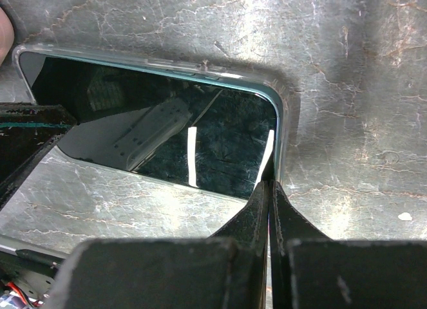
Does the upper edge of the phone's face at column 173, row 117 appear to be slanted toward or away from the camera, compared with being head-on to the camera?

Toward the camera

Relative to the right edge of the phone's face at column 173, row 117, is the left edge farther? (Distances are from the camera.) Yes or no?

Yes

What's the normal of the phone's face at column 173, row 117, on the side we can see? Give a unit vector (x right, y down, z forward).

(-0.39, 0.56, -0.73)

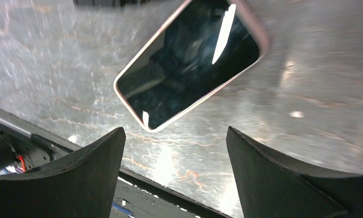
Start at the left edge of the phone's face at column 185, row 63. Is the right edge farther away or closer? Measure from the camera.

Closer

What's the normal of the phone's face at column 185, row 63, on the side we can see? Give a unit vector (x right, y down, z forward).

(-0.32, 0.35, -0.88)

